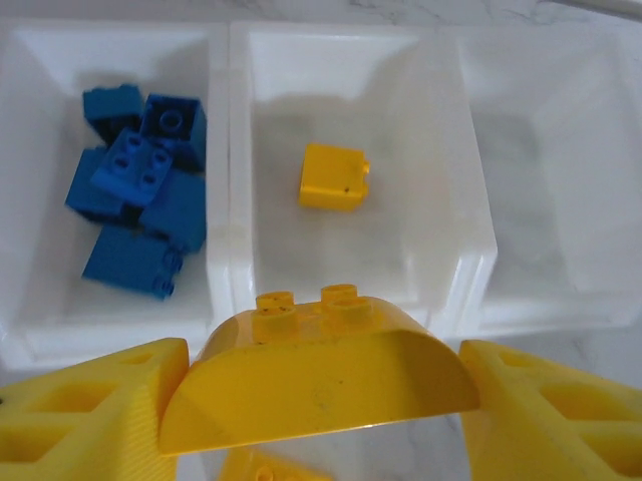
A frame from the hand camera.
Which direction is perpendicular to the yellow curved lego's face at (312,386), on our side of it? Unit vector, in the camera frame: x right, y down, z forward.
(0.12, -0.05, -0.99)
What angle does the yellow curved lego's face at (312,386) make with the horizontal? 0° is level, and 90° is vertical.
13 degrees.
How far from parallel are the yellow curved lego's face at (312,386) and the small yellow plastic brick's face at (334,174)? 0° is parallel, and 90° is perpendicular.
12 degrees.
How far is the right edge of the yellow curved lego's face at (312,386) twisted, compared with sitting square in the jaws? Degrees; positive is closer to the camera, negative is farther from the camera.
-8
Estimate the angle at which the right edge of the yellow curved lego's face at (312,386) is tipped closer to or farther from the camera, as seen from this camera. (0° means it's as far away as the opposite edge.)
6 degrees farther.
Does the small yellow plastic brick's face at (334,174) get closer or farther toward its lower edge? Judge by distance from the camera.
Closer.
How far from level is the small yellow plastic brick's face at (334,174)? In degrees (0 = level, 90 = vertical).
2 degrees.
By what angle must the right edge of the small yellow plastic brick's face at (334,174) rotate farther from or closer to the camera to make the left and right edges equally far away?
Turn it 11 degrees closer to the camera.
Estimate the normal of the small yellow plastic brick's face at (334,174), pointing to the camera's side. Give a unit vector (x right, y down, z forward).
(0.14, -0.25, -0.96)
